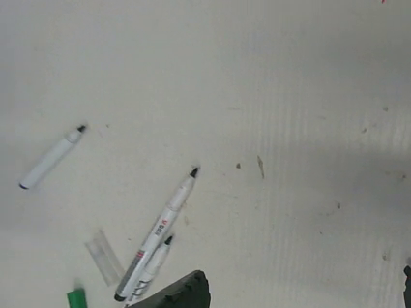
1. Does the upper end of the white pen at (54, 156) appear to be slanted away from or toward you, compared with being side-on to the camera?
toward
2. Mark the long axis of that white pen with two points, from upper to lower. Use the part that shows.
(84, 125) and (23, 188)
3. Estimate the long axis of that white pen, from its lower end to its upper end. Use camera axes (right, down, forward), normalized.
[0.68, -0.55, -0.48]
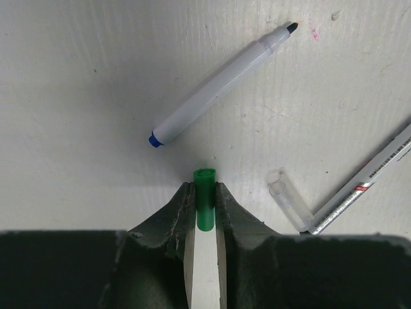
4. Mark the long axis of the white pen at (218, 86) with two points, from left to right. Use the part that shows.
(151, 143) and (296, 21)
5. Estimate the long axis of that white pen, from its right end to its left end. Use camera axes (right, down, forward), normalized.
[-0.76, 0.57, 0.30]
